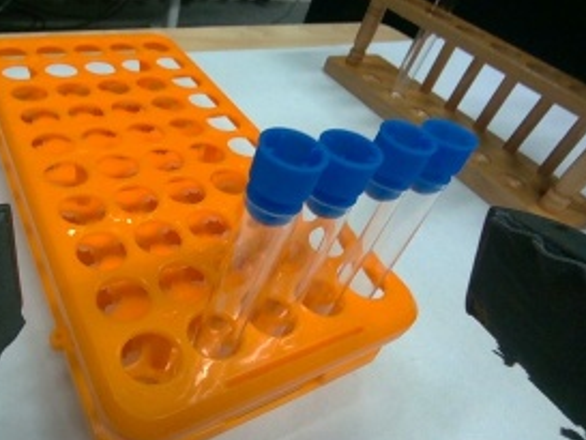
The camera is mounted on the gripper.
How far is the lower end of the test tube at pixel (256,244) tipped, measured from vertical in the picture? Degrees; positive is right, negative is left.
-23
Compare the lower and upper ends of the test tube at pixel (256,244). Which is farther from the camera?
lower
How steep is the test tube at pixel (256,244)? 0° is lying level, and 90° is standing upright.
86°
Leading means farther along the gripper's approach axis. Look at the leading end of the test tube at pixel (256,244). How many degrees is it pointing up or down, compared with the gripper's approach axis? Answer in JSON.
{"direction": "down", "degrees": 61}
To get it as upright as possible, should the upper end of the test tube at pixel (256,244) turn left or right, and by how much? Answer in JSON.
{"turn": "left", "degrees": 1}
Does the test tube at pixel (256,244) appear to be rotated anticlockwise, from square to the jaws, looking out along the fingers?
no
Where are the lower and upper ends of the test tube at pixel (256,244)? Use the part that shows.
(208,356) and (303,134)
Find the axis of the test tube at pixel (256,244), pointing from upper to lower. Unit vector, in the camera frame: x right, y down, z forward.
(-0.32, 0.66, 0.68)
